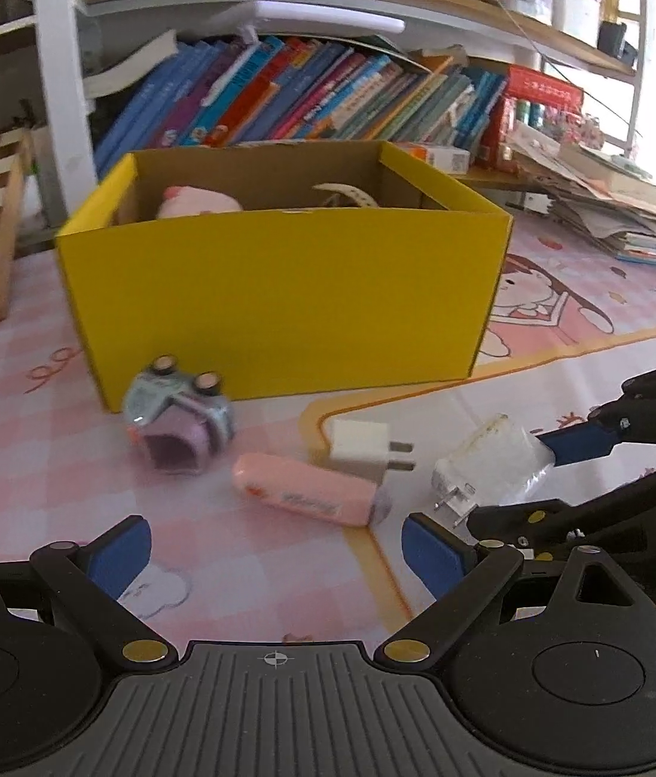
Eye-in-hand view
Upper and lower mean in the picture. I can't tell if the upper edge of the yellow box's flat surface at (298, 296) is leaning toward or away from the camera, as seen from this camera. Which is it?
Toward

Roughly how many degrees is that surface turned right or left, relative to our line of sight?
Right by 11°

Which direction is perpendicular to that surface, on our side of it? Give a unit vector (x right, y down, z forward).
[0.21, 0.67, -0.71]

